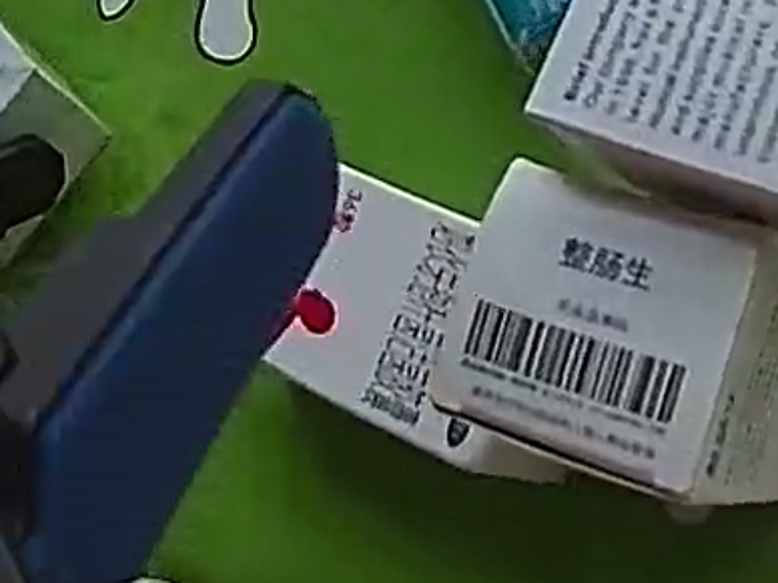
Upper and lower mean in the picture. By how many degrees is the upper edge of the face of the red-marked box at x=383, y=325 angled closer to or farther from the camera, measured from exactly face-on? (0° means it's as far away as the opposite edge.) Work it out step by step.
Normal (right, down, forward): [-0.48, -0.19, -0.86]
Result: farther by 11°

